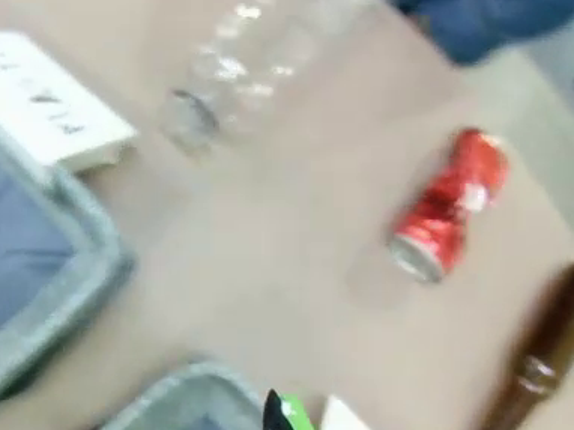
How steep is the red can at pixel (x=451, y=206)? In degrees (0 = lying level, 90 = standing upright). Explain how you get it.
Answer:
Ends: upper (x=493, y=138); lower (x=406, y=272)
Axis, lower to upper (right, down, forward): x=0.62, y=-0.71, z=0.34
Up: x=0.26, y=-0.23, z=-0.94
Result: 1°.
